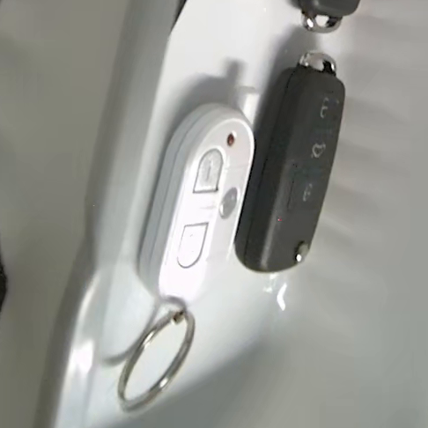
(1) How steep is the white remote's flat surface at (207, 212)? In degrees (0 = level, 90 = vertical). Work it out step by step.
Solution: Normal (right, down, forward): x=0.70, y=0.44, z=-0.57
Up: x=0.71, y=0.38, z=-0.60
Result: 4 degrees
